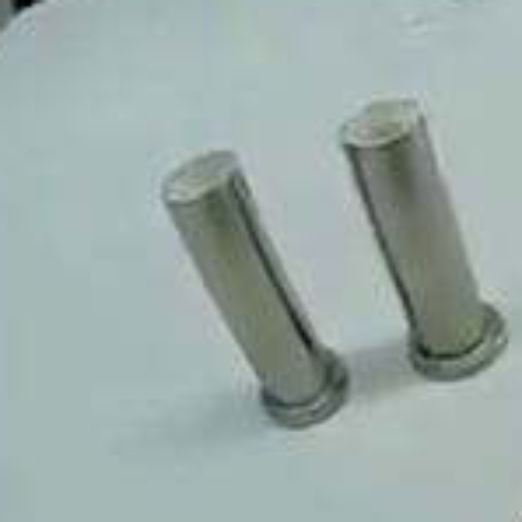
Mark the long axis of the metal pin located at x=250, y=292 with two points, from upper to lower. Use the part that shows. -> x=192, y=160 and x=320, y=418
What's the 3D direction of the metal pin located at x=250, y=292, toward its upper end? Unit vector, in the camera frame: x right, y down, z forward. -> (-0.38, -0.78, -0.49)
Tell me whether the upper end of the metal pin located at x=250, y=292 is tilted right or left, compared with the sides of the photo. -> Left
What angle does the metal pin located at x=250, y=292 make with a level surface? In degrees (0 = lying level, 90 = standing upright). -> 89°
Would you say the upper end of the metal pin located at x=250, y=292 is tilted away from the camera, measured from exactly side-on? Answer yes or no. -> No
